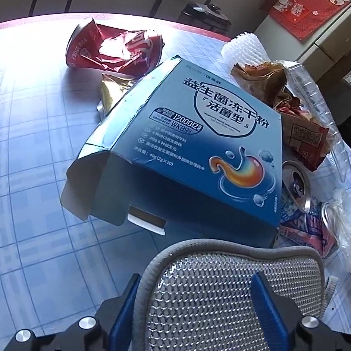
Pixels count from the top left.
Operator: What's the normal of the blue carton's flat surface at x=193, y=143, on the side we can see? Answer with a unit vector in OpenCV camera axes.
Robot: [0.38, -0.51, -0.77]
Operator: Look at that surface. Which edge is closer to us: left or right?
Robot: left
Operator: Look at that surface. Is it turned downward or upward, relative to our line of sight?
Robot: up
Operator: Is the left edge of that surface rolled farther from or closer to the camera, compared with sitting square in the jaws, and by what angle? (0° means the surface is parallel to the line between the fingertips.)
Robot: 27° closer
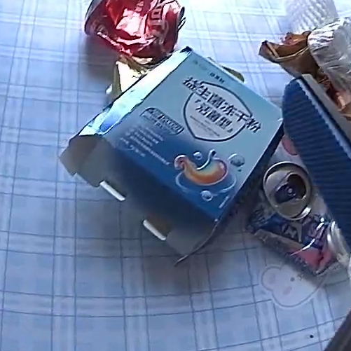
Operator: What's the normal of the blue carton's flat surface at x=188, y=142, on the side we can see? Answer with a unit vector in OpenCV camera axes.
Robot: [0.25, -0.42, -0.87]
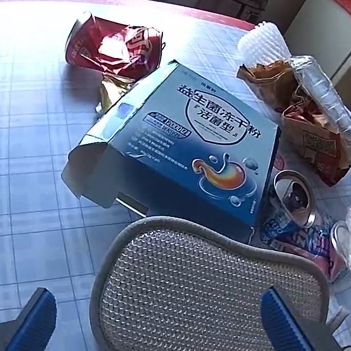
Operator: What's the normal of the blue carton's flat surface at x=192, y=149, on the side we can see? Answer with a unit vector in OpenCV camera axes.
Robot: [0.35, -0.57, -0.75]
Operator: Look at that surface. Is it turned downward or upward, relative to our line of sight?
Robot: up
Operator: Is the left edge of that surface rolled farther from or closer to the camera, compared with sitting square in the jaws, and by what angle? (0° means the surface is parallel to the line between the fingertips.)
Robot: 17° closer
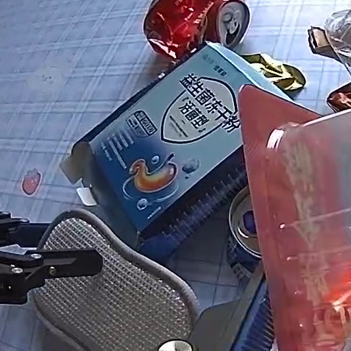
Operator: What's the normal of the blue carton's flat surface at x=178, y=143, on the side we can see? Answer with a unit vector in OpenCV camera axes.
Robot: [-0.39, -0.51, -0.77]
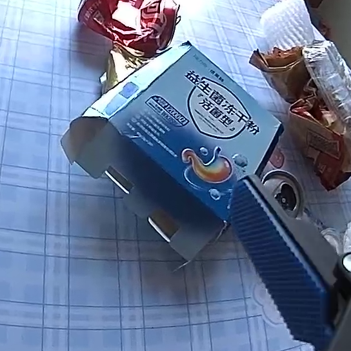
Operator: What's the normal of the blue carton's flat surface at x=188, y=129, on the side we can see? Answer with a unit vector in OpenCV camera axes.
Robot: [0.44, -0.45, -0.78]
